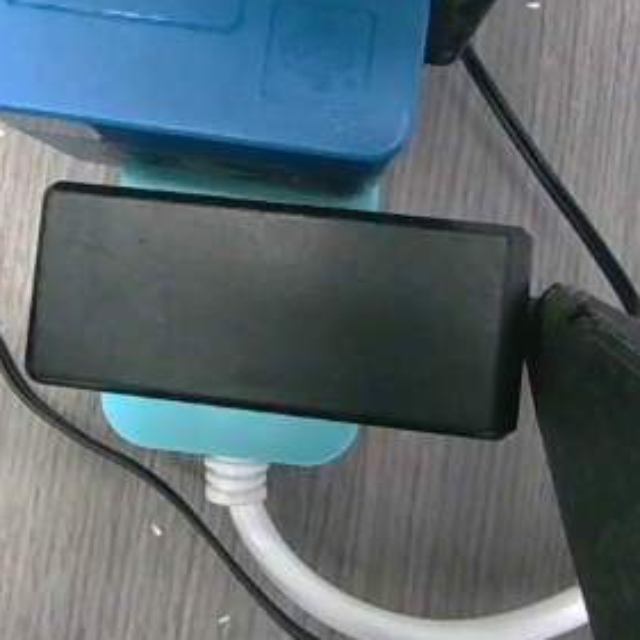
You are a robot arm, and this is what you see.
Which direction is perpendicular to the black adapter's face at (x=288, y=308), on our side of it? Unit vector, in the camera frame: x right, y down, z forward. [-0.01, 0.04, -1.00]
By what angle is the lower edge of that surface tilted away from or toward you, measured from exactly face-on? Away by 1 degree.
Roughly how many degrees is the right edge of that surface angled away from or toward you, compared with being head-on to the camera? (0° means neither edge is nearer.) Toward by 2 degrees.
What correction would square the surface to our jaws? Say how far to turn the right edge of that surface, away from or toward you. Turn it away from me by 4 degrees.
